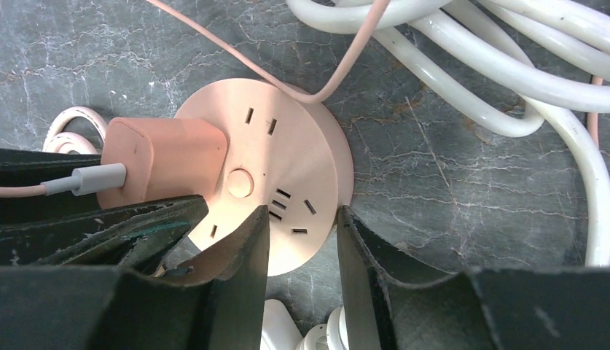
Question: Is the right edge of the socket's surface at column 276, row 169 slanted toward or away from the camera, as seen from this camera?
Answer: Toward

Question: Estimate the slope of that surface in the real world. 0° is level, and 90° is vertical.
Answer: 1 degree

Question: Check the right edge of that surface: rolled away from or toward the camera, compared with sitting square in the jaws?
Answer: Toward

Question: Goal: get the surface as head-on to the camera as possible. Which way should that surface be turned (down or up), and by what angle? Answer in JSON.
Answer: {"turn": "up", "degrees": 11}

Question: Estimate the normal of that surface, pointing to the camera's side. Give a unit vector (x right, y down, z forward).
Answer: x=-0.36, y=0.19, z=-0.91

